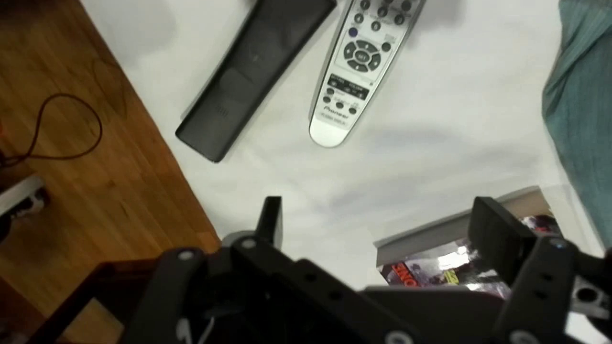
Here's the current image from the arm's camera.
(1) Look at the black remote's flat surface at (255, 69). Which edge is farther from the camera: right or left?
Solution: Left.
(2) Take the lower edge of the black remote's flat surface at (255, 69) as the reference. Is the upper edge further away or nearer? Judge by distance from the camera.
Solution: Nearer.
